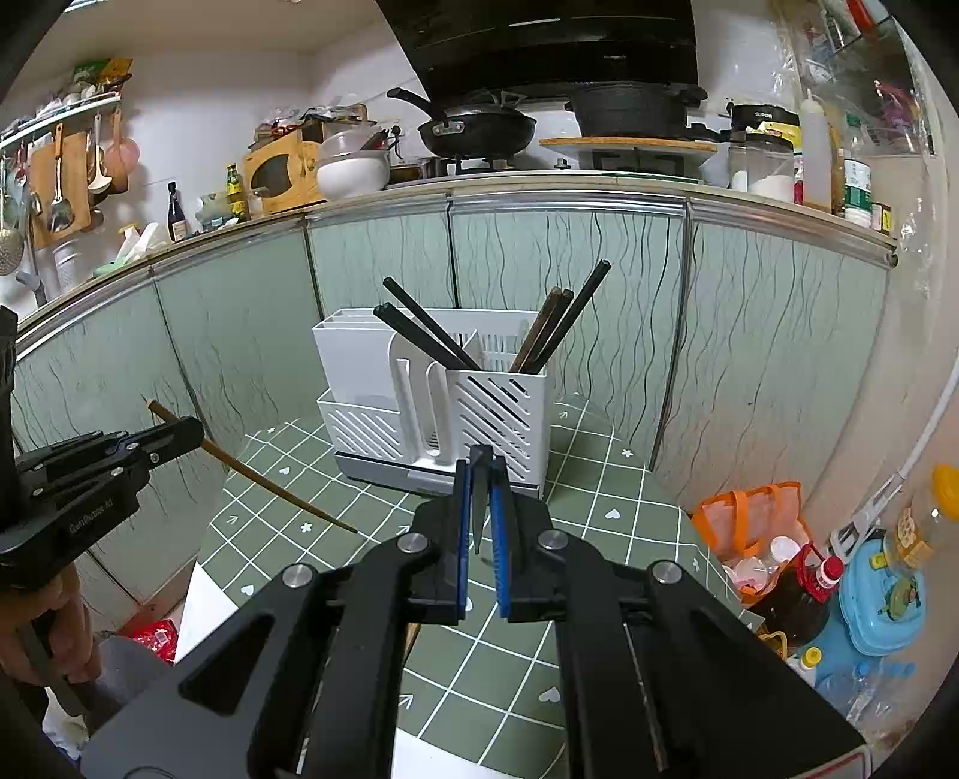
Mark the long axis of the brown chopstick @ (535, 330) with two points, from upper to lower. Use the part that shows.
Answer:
(558, 287) and (512, 373)
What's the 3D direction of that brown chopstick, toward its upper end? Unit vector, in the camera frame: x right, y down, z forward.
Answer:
[0.19, -0.45, -0.87]
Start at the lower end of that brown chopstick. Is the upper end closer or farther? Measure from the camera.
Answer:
closer
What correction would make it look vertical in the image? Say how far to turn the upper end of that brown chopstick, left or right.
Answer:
turn it 28 degrees left
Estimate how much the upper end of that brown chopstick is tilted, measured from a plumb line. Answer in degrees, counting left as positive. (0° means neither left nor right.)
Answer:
-20
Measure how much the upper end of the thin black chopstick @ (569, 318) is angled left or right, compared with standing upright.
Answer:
29 degrees right
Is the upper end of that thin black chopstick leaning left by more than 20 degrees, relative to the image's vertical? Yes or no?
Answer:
no
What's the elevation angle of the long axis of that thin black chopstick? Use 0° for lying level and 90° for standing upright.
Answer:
61 degrees
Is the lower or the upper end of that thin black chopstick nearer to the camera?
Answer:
the upper end
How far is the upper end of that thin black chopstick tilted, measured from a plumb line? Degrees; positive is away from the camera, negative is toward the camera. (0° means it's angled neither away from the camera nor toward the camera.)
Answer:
-6
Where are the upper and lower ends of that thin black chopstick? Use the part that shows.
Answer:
(607, 260) and (530, 376)
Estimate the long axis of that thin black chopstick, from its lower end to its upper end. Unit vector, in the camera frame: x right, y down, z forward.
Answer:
[0.39, -0.66, -0.64]
